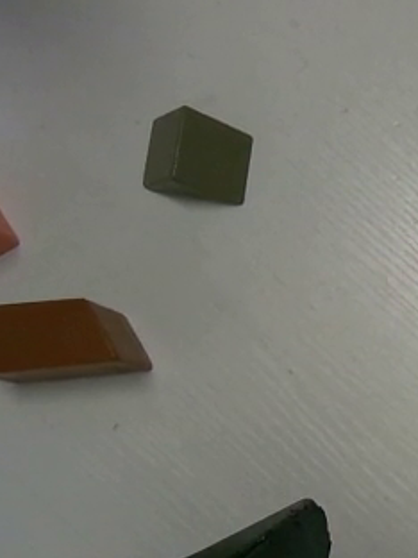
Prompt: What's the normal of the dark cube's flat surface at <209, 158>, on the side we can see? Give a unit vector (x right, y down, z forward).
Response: x=0.41, y=-0.06, z=-0.91

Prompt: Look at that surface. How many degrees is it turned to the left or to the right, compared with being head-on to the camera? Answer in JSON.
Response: {"direction": "right", "degrees": 25}

